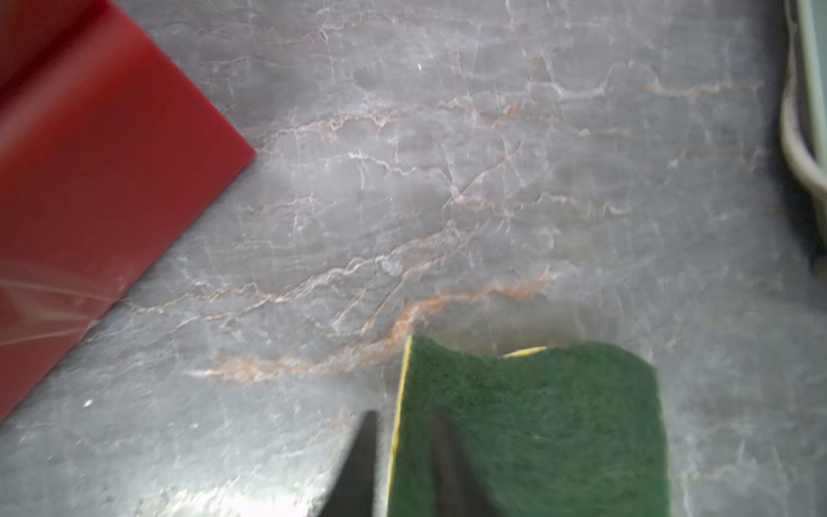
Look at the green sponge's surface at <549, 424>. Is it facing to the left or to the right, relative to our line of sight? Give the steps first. Normal (right, down, forward): (0.11, -0.06, -0.99)
Result: To the right.
